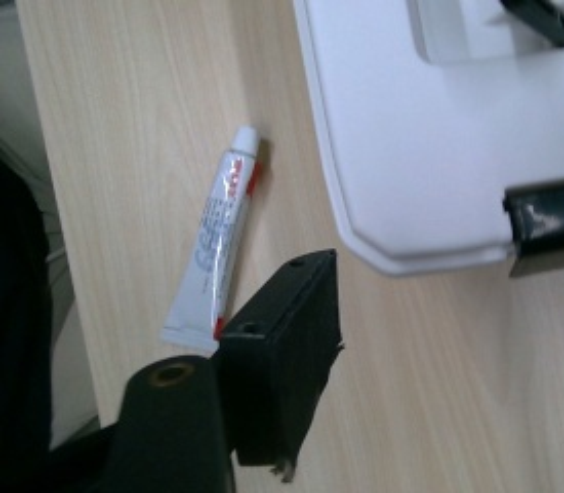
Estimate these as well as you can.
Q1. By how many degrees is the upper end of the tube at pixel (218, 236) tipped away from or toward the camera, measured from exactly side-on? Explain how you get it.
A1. Ends: upper (249, 126); lower (185, 351)
Axis, lower to upper (right, down, forward): [0.26, -0.96, -0.10]
Result: Toward the camera by 7°

